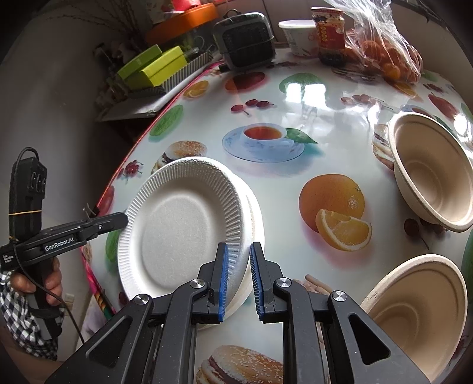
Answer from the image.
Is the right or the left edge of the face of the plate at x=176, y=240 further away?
Left.
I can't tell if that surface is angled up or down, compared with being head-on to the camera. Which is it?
Up.
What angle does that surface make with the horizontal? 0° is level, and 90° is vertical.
6 degrees.
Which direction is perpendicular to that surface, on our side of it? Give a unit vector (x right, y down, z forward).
[-0.37, -0.38, -0.85]
